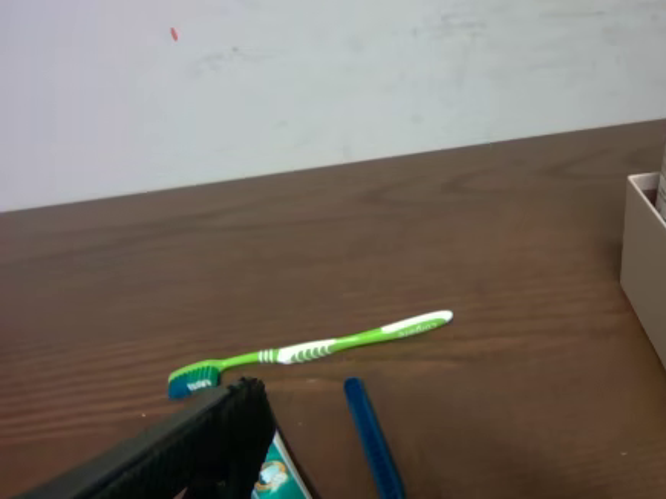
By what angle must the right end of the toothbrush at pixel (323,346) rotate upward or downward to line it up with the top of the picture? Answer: turn it downward by 12 deg
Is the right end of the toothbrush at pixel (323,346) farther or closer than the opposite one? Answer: closer
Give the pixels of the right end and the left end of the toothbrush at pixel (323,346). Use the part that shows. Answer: (453,319) and (166,379)
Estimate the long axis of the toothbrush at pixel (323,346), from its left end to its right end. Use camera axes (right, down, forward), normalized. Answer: [0.97, -0.18, -0.14]
